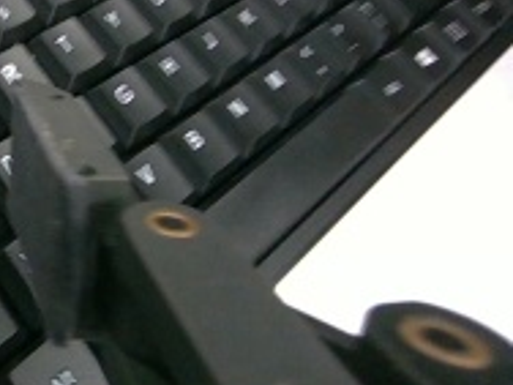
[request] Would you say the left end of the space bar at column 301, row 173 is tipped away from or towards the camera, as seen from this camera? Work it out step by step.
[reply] Ends: left column 230, row 241; right column 378, row 99
Axis, right to left (right, down, forward): [-0.50, 0.51, -0.70]
Result: towards the camera
